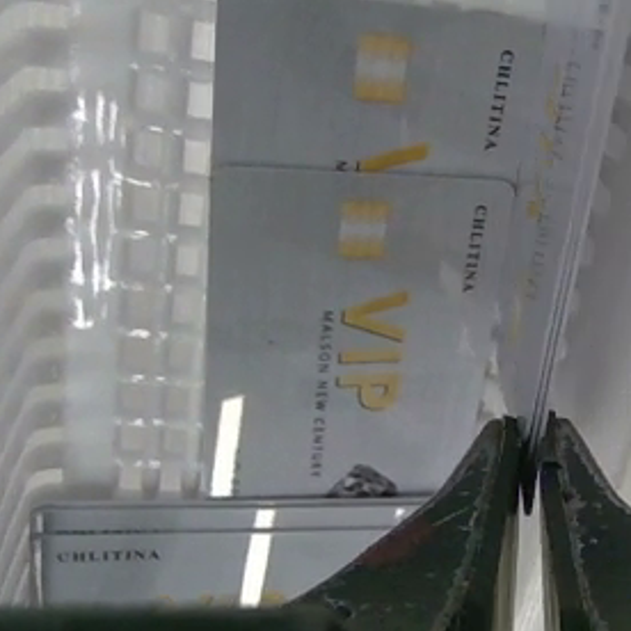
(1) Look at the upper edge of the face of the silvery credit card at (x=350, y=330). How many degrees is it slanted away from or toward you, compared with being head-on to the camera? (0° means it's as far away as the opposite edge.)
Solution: Toward me by 31 degrees
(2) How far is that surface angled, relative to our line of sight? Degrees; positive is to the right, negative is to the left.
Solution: 5
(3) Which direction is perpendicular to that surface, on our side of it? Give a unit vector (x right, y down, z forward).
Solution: x=0.05, y=0.50, z=-0.86
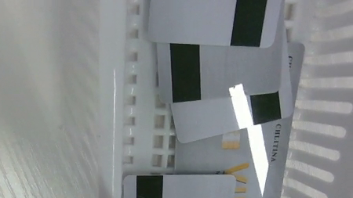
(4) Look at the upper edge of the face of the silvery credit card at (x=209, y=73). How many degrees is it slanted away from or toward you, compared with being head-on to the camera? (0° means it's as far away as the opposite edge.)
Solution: Toward me by 1 degree
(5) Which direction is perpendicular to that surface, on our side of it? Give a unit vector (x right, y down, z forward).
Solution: x=0.20, y=0.09, z=-0.98
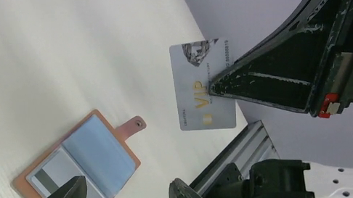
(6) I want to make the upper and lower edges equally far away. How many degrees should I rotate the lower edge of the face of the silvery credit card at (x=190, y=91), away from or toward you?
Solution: Turn it toward me by 20 degrees
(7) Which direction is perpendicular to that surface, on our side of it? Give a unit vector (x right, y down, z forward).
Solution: x=-0.17, y=0.37, z=-0.92
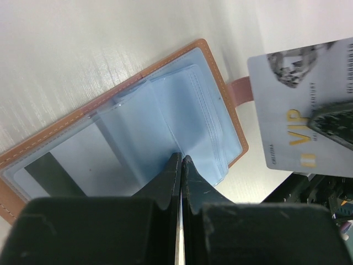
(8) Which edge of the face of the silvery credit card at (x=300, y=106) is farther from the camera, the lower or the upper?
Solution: The lower edge
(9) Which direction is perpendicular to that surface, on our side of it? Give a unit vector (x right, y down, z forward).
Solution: x=-0.55, y=0.55, z=-0.63
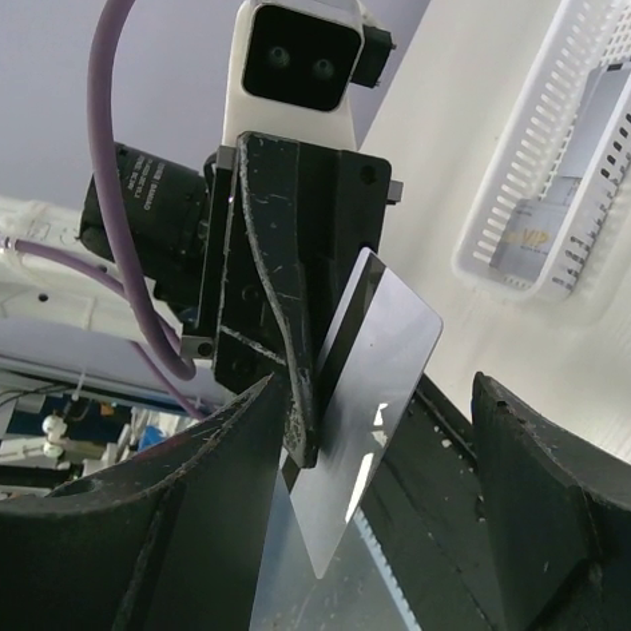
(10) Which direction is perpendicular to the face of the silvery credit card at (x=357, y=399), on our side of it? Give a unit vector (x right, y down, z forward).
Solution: x=-0.89, y=-0.20, z=-0.41
